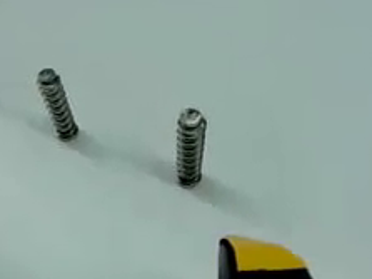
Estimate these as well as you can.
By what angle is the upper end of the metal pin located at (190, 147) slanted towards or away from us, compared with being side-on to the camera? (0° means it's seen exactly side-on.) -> 51 degrees towards us
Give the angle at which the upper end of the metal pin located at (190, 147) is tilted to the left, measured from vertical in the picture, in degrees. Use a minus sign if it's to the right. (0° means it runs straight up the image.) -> -3
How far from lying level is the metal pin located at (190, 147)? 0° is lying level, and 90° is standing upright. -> 87 degrees
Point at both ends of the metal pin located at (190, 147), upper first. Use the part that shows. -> (192, 109) and (188, 186)
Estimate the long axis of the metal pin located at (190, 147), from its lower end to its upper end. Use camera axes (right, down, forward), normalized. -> [0.01, -0.66, -0.76]
